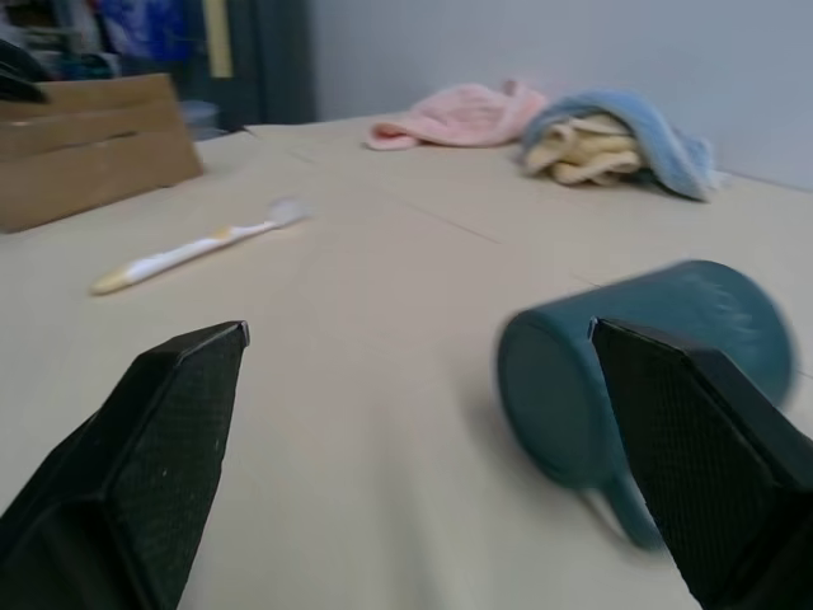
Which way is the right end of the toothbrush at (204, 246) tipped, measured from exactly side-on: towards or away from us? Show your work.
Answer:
Ends: right (306, 208); left (89, 289)
Axis, left to right (right, down, forward): [0.54, -0.40, 0.74]
Result: away
